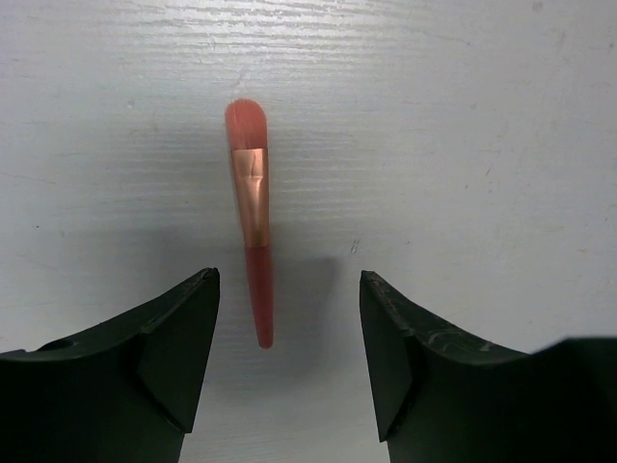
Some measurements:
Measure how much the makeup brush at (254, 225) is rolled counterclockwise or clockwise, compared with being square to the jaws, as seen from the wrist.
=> 3° counterclockwise.
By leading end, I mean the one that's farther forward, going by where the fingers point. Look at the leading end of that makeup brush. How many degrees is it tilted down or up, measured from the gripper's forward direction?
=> 59° up.
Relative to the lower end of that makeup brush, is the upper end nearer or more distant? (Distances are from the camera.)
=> Nearer.
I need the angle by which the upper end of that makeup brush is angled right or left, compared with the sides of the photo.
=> 6° left.
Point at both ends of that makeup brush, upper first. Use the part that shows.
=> (242, 99) and (266, 347)
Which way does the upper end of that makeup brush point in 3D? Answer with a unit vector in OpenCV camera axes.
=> (-0.05, -0.95, -0.32)
